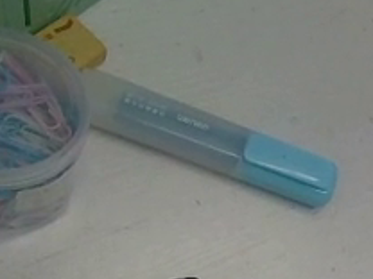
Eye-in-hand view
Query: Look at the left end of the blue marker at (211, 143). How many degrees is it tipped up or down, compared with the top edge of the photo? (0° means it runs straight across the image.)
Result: up by 21 degrees
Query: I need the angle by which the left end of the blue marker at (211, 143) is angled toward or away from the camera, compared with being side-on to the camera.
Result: away from the camera by 2 degrees
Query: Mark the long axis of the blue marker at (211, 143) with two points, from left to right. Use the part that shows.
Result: (76, 91) and (333, 191)
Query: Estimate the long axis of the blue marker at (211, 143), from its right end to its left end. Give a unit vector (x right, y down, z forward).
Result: x=-0.93, y=-0.36, z=0.06
